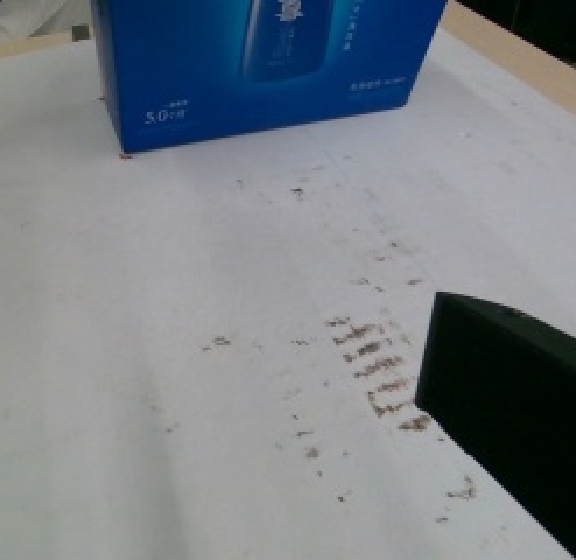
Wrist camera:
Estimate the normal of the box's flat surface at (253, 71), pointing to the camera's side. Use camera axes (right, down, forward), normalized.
[0.37, 0.73, -0.58]
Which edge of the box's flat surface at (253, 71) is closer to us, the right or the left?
left
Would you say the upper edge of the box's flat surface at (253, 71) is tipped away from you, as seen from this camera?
no
